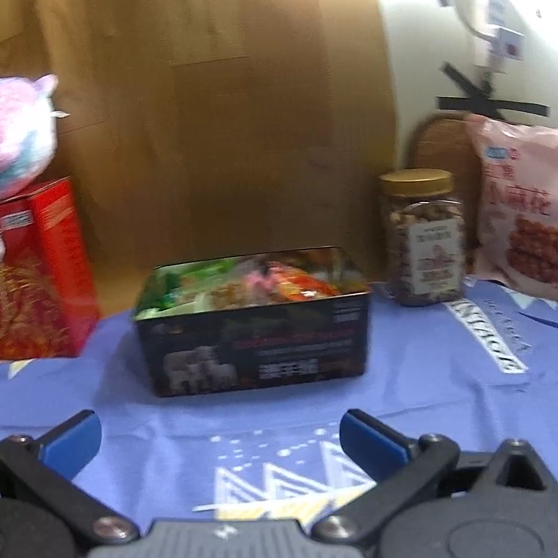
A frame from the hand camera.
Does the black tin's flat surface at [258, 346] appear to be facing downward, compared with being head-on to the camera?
yes
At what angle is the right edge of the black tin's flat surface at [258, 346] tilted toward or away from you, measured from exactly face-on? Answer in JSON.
{"direction": "away", "degrees": 5}
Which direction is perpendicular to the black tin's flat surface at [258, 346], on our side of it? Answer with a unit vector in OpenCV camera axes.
(0.12, 0.38, -0.92)
